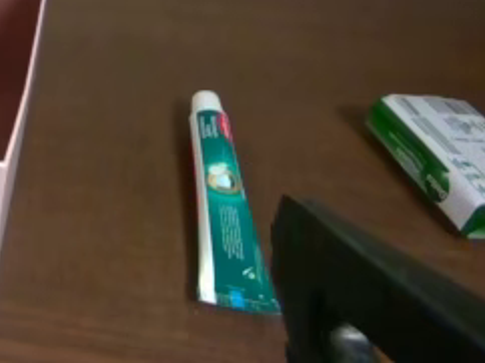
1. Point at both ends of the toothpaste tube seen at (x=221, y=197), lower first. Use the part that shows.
(x=239, y=313) and (x=204, y=92)
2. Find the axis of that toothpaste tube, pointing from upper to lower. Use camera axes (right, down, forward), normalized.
[0.10, 0.74, -0.66]
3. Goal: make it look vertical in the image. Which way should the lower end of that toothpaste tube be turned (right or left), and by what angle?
turn it 9° left
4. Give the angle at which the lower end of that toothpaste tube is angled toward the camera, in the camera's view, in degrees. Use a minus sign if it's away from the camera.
41
